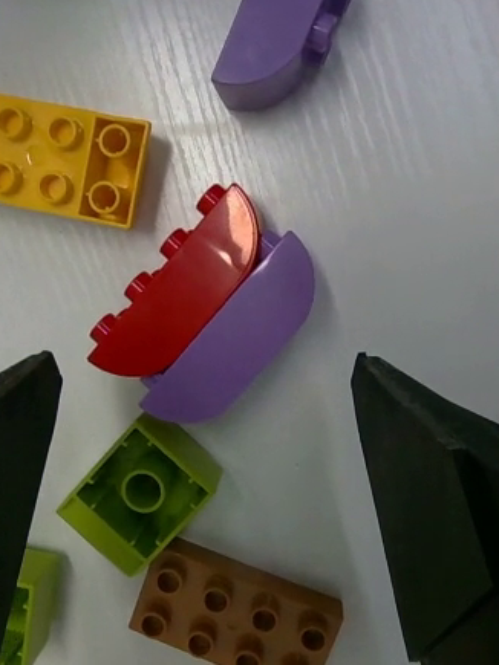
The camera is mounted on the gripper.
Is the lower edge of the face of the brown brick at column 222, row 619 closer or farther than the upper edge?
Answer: Farther.
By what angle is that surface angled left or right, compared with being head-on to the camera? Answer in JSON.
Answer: {"direction": "left", "degrees": 9}
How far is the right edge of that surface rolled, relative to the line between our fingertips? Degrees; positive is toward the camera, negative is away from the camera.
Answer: 7
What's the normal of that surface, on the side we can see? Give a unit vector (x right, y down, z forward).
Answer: (-0.09, 0.13, -0.99)
